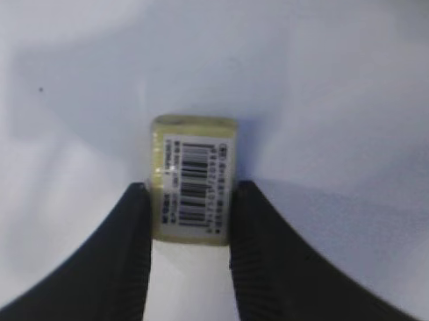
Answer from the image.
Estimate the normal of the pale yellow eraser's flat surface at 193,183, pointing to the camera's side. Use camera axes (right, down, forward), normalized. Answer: (-0.09, 0.30, -0.95)
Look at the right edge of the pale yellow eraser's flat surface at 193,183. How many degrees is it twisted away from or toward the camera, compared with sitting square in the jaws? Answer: Toward the camera by 10°
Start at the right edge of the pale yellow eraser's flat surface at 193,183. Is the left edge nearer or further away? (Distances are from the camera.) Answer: Further away
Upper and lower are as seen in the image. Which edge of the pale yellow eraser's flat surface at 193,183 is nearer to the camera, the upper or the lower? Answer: The upper edge
